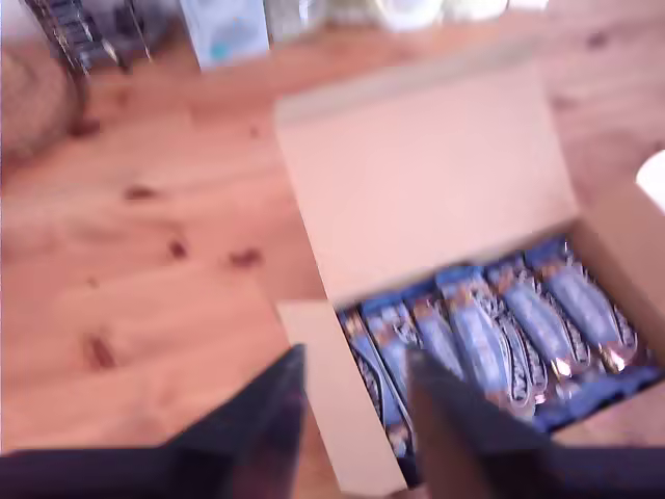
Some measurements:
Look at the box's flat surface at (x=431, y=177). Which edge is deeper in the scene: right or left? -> the right edge
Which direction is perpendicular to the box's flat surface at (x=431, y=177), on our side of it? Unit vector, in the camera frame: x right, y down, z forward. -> x=0.14, y=-0.03, z=-0.99
